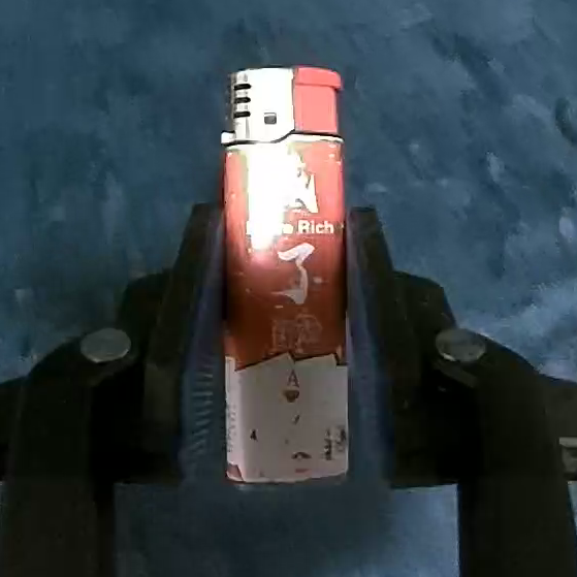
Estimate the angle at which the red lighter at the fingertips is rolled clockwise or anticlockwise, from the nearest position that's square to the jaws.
0 degrees.

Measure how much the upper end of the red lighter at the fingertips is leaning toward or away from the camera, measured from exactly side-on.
3 degrees toward.

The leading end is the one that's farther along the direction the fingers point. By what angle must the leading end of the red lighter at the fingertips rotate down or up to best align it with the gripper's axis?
Turn it 59 degrees down.

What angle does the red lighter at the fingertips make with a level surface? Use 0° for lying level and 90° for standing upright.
9 degrees.

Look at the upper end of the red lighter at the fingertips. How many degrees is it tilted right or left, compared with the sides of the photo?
0 degrees.

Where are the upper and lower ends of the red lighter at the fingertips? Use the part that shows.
x=285, y=66 and x=287, y=484

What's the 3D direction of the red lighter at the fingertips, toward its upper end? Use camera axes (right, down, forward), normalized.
x=0.00, y=-1.00, z=-0.07

